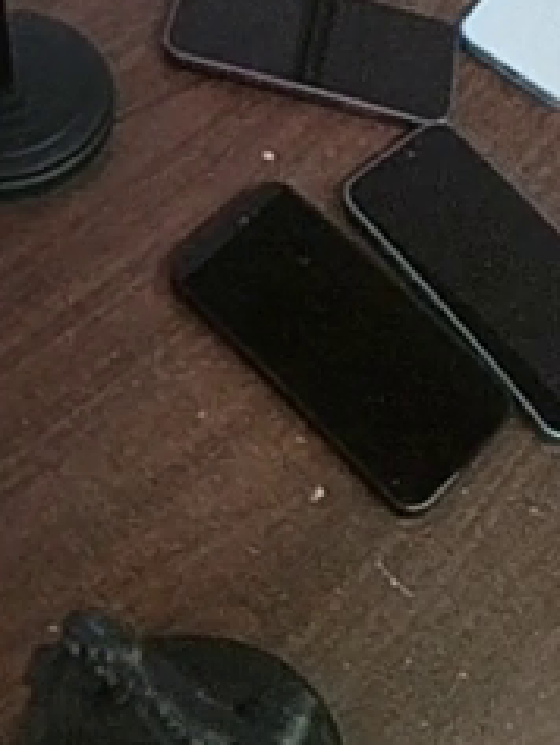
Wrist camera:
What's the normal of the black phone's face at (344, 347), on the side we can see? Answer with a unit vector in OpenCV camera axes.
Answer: [0.17, -0.47, -0.87]
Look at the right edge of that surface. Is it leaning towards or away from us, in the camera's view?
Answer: away
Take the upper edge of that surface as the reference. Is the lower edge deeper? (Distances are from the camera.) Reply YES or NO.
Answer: NO
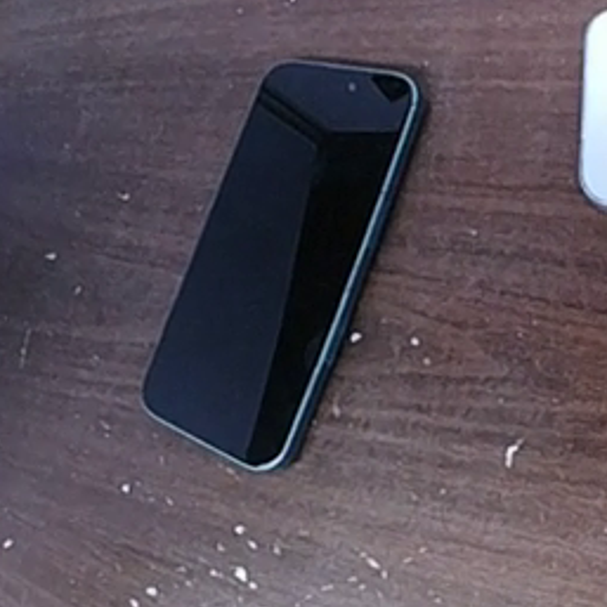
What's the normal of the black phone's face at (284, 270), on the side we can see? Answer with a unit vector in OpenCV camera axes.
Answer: [-0.50, -0.22, -0.84]
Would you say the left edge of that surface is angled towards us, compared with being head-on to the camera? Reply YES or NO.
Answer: NO
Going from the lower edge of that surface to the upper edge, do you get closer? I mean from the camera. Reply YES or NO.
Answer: NO
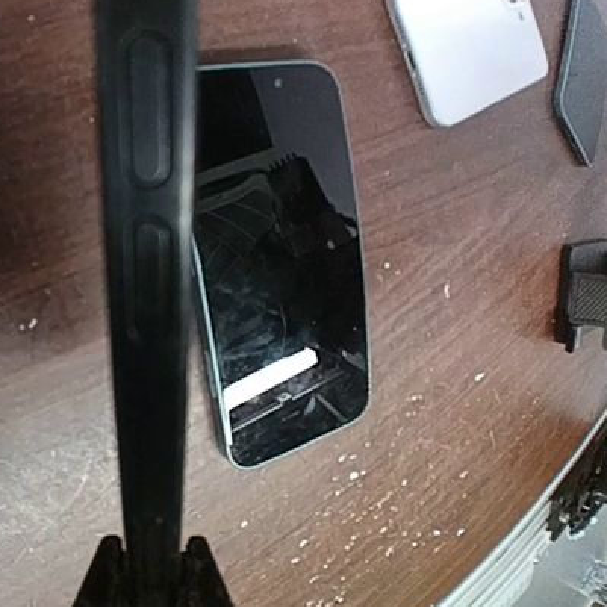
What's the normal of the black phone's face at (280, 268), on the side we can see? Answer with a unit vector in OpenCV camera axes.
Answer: [0.60, 0.17, -0.78]
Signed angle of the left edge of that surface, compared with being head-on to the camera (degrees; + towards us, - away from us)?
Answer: 35
